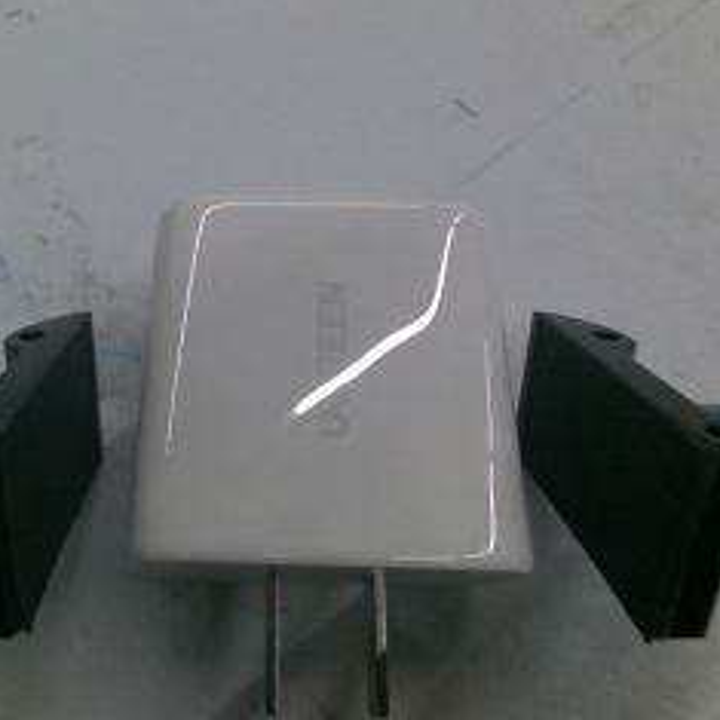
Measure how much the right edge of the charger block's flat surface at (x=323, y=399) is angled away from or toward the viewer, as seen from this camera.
5 degrees away from the viewer
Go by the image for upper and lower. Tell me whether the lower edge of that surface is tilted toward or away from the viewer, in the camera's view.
toward the viewer
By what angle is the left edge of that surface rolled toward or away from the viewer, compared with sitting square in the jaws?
1 degree away from the viewer
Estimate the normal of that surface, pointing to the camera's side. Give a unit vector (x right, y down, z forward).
x=0.13, y=-0.38, z=-0.91
